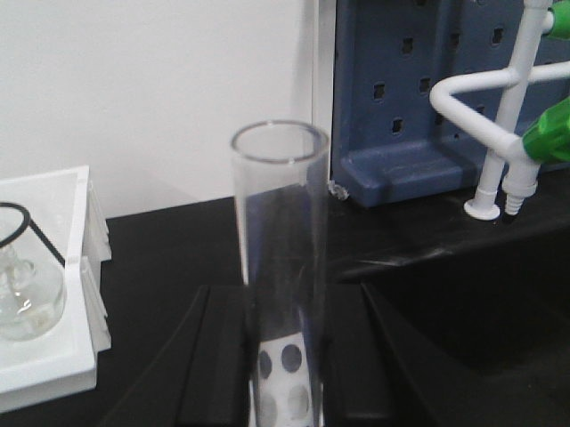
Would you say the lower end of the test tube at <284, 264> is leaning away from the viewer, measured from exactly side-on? Yes.
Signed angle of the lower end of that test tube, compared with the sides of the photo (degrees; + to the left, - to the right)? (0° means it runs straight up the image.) 0
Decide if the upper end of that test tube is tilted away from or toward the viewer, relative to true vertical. Away.
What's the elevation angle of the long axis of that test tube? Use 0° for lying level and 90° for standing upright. 74°.
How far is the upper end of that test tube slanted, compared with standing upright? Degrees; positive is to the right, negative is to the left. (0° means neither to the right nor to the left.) 2
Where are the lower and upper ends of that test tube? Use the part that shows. <284, 426> and <285, 120>
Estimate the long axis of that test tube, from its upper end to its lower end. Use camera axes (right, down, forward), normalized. (0.00, 0.94, 0.33)
